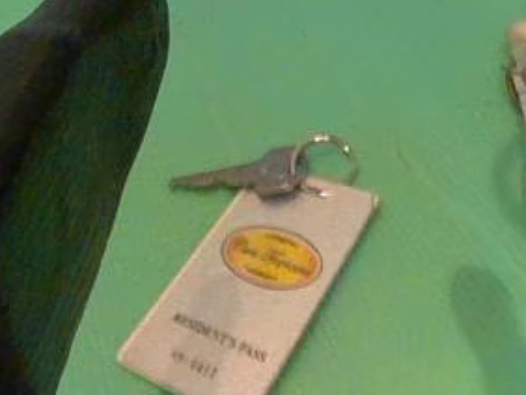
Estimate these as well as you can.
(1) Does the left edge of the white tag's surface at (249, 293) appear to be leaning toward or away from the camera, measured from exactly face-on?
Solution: Away
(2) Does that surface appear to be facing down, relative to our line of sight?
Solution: No
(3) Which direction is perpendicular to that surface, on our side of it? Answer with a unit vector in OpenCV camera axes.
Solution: (-0.29, -0.61, -0.73)
